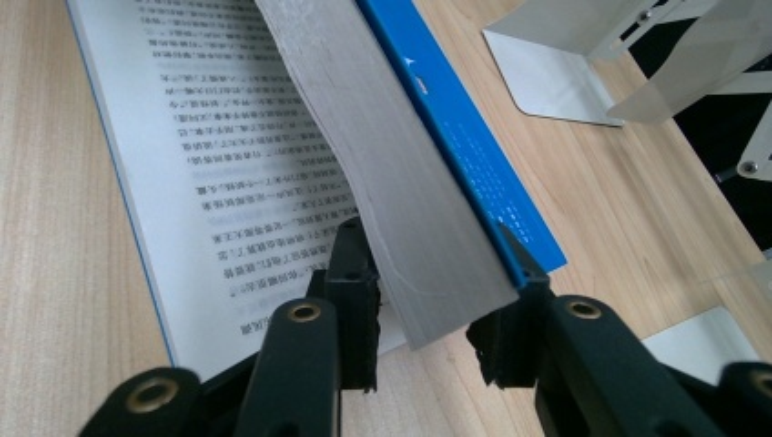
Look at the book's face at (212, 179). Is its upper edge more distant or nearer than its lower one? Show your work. Normal (right, down, forward): [0.42, -0.45, -0.79]
Result: more distant
